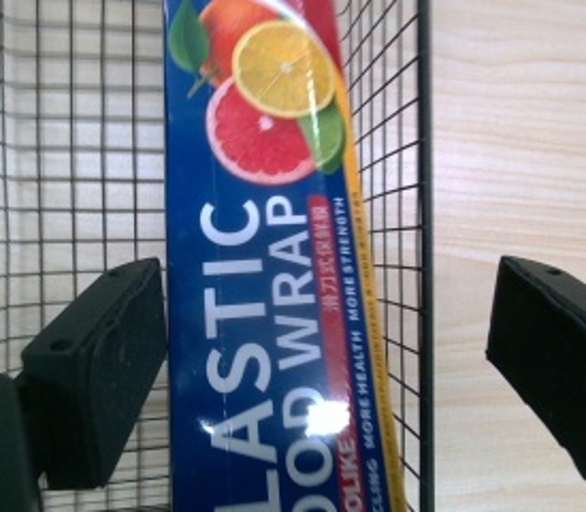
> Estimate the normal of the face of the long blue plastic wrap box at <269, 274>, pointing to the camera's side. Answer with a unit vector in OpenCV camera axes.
[0.13, -0.26, -0.96]
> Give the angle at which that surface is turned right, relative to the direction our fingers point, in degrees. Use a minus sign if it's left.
8
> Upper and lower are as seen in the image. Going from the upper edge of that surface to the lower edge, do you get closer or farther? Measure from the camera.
Closer.
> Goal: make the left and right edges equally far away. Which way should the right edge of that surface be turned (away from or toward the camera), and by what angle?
Turn it toward the camera by 5 deg.
